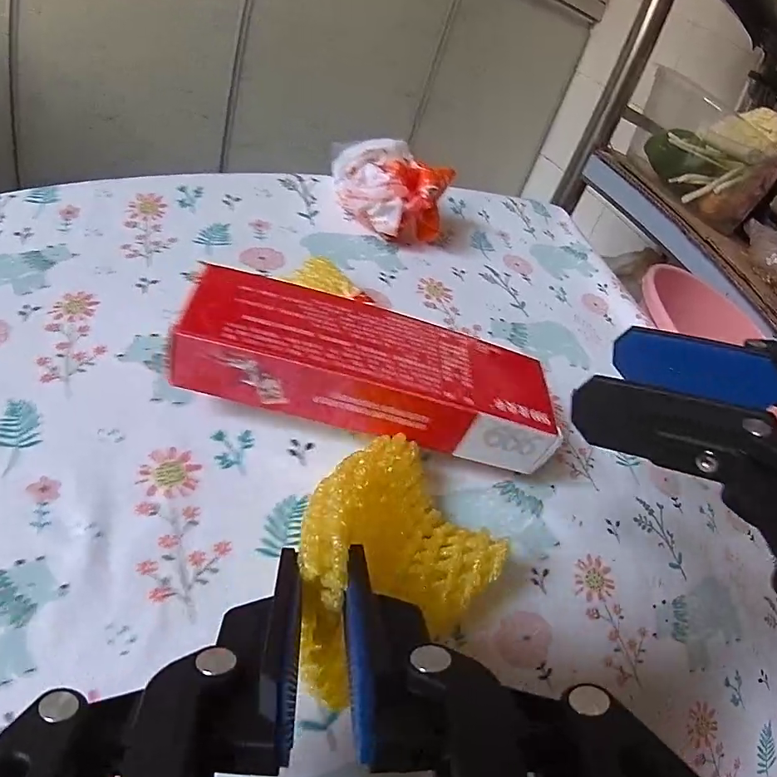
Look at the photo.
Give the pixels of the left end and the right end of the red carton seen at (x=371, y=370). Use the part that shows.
(x=176, y=320) and (x=563, y=427)
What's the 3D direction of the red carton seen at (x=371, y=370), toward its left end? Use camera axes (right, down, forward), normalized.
(-0.95, -0.26, -0.19)
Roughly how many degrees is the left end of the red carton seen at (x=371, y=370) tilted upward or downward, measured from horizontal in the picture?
Upward by 15°.
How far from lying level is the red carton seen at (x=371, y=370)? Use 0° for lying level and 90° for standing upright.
0°.
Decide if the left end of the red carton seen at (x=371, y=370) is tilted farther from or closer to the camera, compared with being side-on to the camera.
Closer to the camera.
